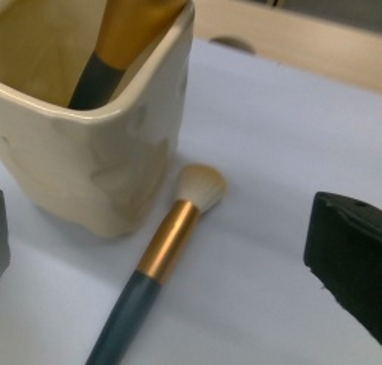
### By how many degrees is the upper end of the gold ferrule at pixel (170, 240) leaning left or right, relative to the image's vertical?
right by 29 degrees

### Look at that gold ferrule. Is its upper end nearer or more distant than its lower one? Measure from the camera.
more distant

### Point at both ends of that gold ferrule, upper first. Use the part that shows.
(191, 203) and (150, 277)

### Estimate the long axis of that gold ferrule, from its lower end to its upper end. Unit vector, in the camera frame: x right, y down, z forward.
[0.44, -0.80, 0.41]

